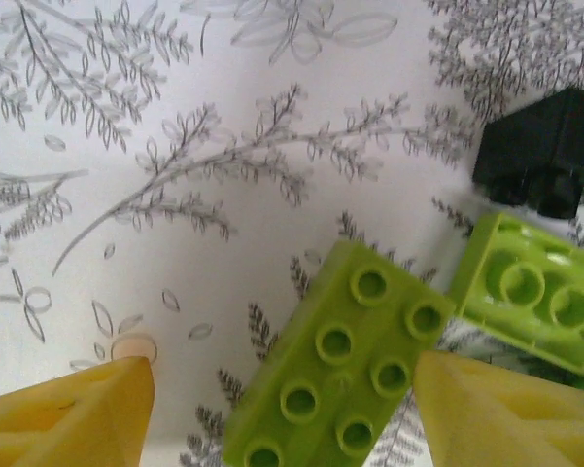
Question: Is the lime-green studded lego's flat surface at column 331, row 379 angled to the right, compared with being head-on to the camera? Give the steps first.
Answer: Normal (right, down, forward): x=0.07, y=0.00, z=-1.00
Result: yes

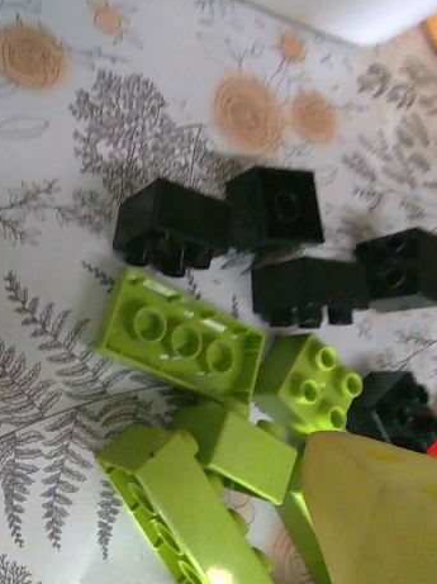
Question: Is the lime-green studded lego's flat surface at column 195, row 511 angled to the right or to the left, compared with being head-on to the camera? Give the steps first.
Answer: Normal (right, down, forward): x=0.63, y=-0.22, z=-0.75
Result: right

